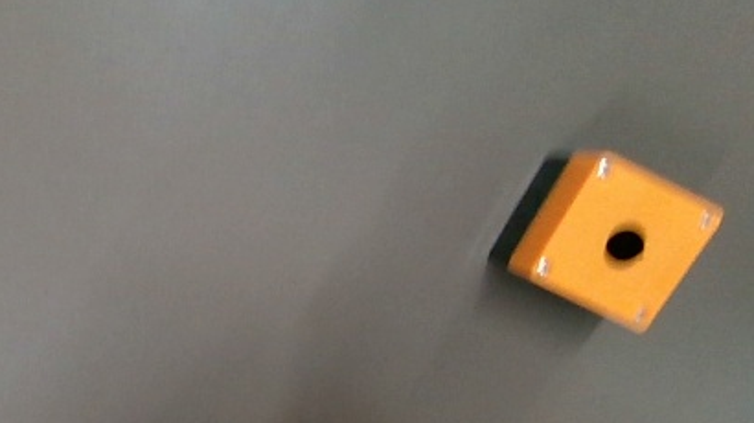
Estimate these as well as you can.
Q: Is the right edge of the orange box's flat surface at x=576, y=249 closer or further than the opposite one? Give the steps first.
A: Normal (right, down, forward): (0.23, 0.08, -0.97)
Result: Further
